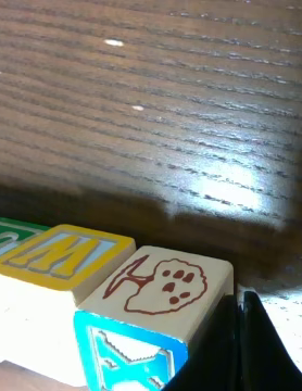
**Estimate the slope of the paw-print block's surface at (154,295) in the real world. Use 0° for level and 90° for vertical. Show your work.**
Normal (right, down, forward): [-0.10, -0.88, -0.47]
Up: [-0.50, 0.32, -0.81]
Result: 82°

